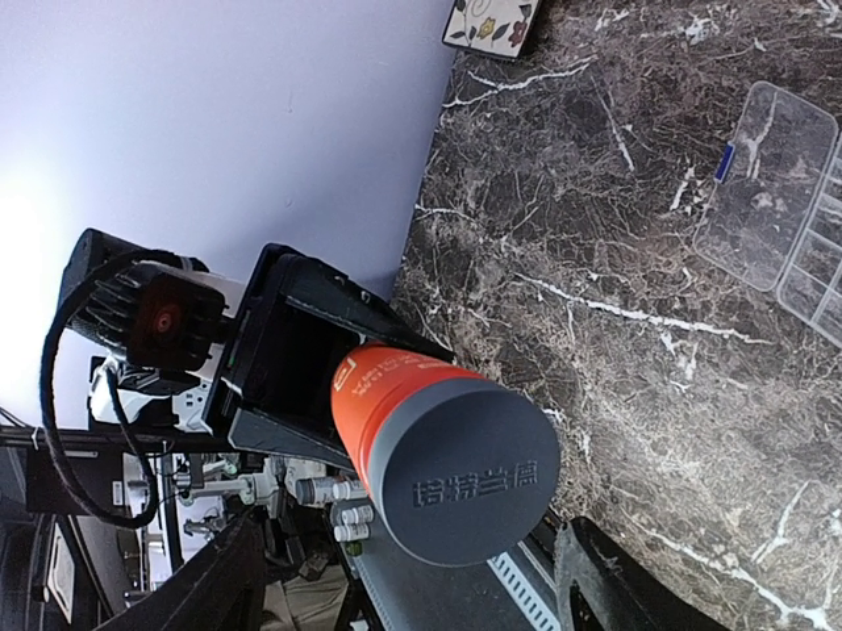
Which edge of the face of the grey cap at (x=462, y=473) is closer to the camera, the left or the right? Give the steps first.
Normal (right, down, forward): [0.27, 0.08, -0.96]
Result: left

